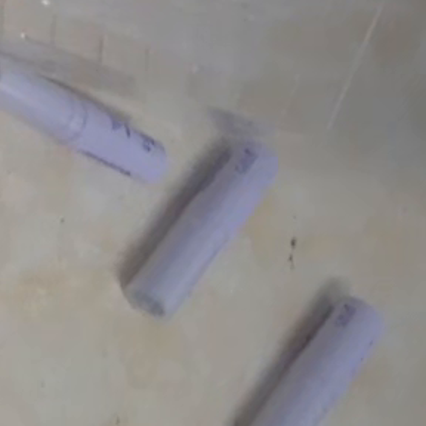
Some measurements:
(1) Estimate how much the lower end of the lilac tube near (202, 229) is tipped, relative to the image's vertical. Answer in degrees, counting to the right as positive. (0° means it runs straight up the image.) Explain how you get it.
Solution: Ends: lower (142, 310); upper (264, 147)
Result: -37
